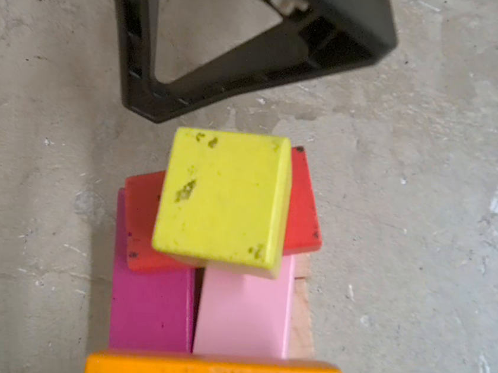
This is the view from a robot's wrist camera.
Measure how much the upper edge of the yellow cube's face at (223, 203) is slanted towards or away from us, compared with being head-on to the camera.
13° away from us

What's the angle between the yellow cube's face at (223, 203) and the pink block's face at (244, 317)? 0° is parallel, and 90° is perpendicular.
0°

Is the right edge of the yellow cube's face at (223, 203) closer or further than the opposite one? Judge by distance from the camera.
closer

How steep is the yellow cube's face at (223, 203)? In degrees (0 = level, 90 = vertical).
2°

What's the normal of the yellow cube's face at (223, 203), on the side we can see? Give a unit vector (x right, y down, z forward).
[-0.09, -0.27, -0.96]

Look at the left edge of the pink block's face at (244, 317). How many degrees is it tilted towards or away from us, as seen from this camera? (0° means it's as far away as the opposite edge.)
6° away from us

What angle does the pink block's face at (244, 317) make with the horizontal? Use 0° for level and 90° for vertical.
2°

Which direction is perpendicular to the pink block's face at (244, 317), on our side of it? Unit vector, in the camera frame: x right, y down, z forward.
[-0.09, -0.26, -0.96]

